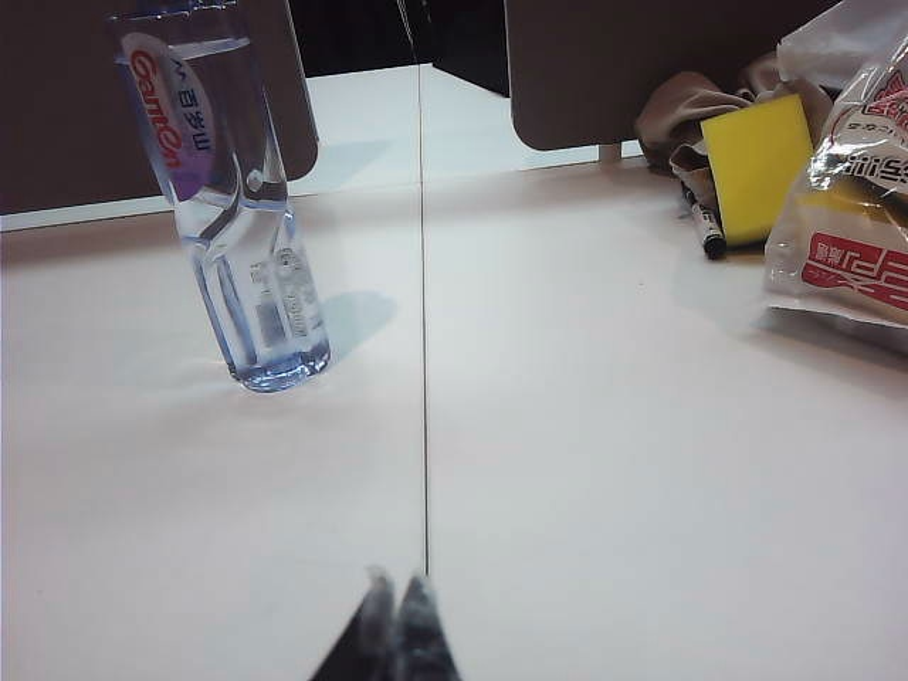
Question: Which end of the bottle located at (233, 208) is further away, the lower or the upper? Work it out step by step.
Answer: Ends: upper (162, 1); lower (294, 384)
Axis, lower to upper (right, down, forward): x=-0.12, y=-0.81, z=-0.57
Result: lower

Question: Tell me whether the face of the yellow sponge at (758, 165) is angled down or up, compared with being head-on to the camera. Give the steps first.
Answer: Normal (right, down, forward): x=-0.46, y=-0.23, z=-0.86
Result: up

